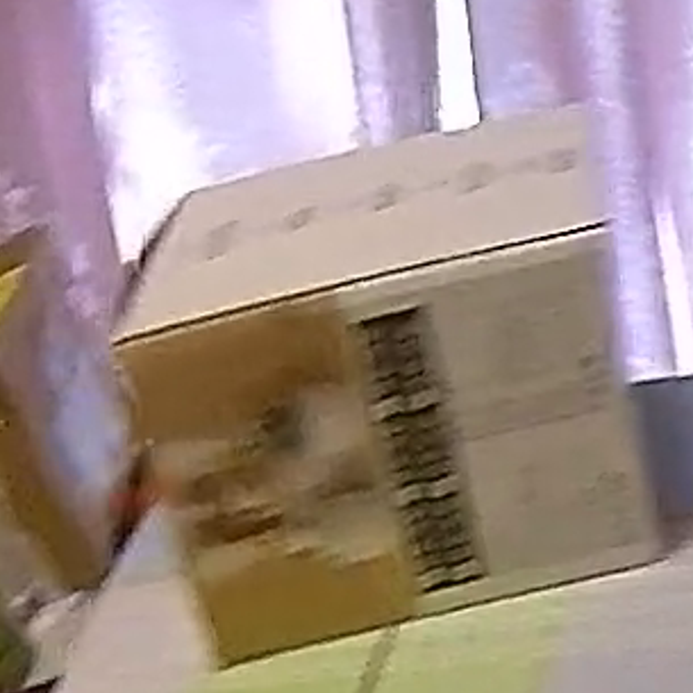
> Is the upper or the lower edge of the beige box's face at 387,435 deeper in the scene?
Lower.
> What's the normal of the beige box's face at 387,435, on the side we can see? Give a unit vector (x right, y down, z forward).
(-0.08, 0.43, -0.90)
